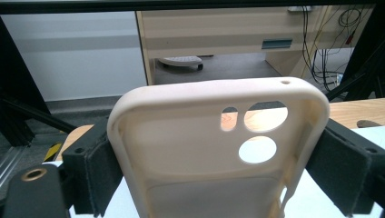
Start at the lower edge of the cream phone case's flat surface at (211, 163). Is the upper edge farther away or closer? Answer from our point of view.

closer

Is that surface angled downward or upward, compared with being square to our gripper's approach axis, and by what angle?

11° downward

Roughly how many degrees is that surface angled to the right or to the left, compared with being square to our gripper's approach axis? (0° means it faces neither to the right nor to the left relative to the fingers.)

5° to the right

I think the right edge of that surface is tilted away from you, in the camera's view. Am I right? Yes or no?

yes

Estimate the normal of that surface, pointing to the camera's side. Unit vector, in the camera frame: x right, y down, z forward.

x=0.09, y=0.48, z=-0.88

